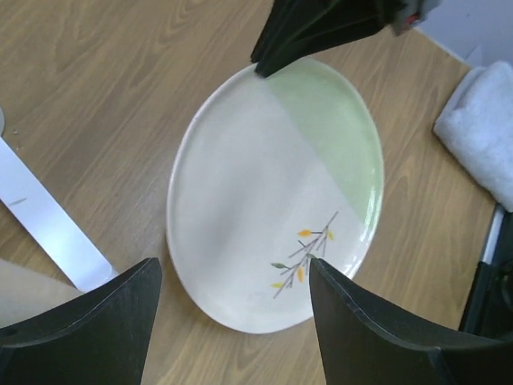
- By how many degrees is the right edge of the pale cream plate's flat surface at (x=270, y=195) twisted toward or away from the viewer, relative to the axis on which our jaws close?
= 31 degrees away.
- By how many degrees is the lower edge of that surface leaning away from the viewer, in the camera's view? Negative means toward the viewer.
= 8
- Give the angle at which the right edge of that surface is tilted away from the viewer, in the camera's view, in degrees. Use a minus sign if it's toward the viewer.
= 34
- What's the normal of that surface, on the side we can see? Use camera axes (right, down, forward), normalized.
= (0.53, 0.10, -0.84)
